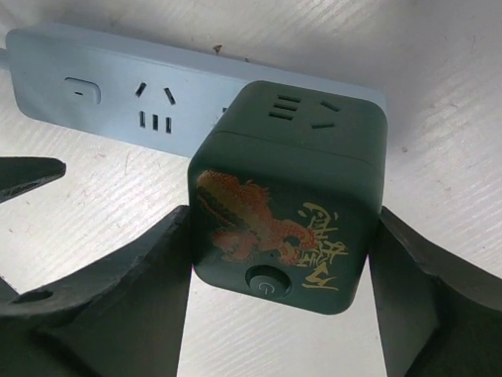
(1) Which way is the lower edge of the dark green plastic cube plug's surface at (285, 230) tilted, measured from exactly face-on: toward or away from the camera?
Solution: away from the camera
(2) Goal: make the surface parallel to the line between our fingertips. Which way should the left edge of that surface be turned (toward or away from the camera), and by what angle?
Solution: turn it 12 degrees toward the camera
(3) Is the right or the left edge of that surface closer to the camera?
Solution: the right edge
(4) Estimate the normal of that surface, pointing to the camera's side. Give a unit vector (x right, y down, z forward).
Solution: x=-0.28, y=0.50, z=-0.82
